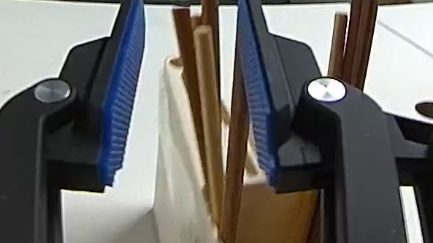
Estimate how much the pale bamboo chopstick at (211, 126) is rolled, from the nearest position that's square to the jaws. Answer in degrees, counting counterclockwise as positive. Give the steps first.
Ends: upper (204, 25); lower (218, 226)
Axis, lower to upper (right, down, forward): [-0.06, -0.87, -0.48]
Fingers: [-0.05, -0.69, 0.72]
Result: 5
